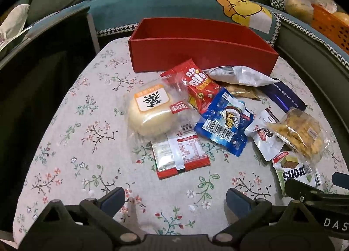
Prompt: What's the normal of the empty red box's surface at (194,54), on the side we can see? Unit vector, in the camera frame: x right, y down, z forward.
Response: (0.03, 0.78, -0.62)

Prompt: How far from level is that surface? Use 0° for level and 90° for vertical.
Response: 90 deg.

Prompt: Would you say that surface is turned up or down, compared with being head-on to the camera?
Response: Down.

